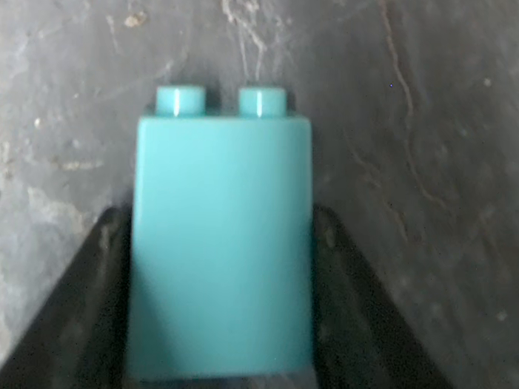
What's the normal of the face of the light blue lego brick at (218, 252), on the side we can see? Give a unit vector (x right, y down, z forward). [0.16, 0.15, -0.98]
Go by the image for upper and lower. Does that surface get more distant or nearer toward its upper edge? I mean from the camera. nearer
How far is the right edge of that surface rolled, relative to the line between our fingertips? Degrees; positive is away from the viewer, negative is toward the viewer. 6
